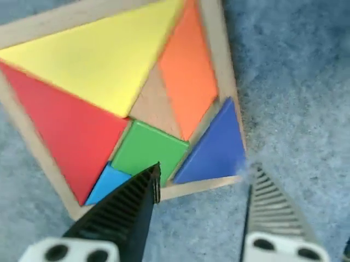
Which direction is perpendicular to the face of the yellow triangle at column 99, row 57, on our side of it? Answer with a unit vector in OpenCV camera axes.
[0.04, 0.45, -0.89]

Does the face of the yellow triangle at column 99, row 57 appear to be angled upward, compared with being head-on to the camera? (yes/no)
No

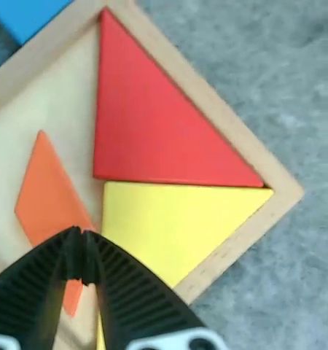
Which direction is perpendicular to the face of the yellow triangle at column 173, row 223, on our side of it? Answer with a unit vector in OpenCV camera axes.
[0.20, -0.06, -0.98]

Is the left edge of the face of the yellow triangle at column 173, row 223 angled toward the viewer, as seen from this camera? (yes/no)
Yes

